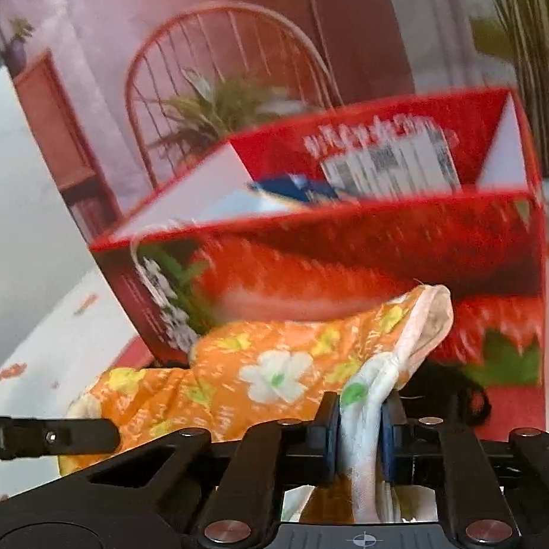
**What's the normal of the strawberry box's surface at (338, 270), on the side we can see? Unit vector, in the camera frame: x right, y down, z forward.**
[-0.41, 0.58, -0.70]

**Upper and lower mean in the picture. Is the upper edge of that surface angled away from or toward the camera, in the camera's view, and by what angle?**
37 degrees toward the camera

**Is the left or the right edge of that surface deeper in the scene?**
The left edge

